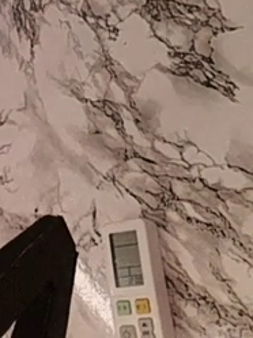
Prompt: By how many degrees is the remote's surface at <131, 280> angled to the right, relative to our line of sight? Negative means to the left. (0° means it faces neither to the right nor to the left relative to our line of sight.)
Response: -32

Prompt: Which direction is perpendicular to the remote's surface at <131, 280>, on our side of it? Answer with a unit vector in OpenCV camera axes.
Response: [-0.53, -0.21, -0.82]

